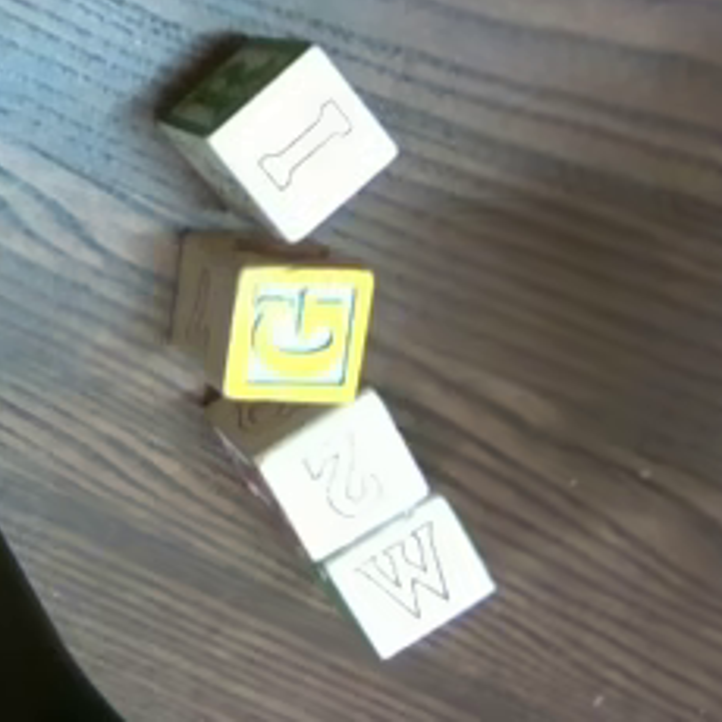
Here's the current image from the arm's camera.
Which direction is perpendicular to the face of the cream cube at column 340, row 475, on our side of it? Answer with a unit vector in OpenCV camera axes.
x=0.45, y=0.37, z=-0.81
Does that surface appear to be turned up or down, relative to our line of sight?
down
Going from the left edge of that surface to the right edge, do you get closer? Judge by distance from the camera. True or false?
false
